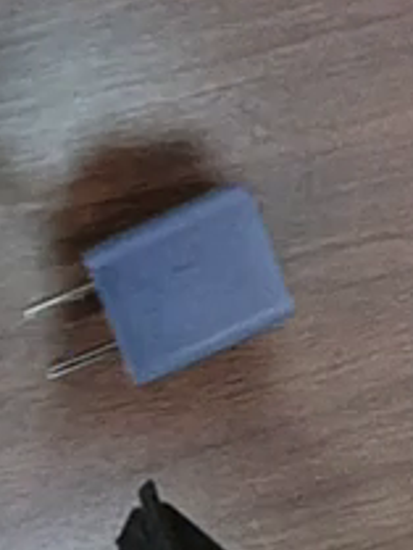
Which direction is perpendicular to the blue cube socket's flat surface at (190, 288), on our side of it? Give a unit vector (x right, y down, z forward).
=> (0.08, 0.10, -0.99)
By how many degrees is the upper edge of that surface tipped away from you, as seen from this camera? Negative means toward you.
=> -7
